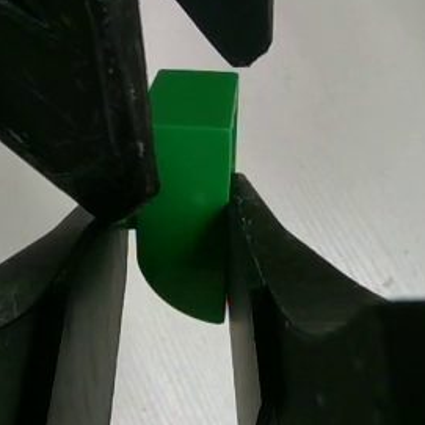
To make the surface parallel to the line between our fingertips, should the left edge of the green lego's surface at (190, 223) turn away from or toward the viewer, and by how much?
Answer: Turn it 6° toward the viewer
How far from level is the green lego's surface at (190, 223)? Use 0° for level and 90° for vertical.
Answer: 40°
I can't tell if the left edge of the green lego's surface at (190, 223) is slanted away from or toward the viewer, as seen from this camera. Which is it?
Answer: Away
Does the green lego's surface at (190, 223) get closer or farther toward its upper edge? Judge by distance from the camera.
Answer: Closer
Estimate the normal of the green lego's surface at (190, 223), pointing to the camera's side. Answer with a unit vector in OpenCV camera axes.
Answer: (-0.09, 0.53, -0.84)
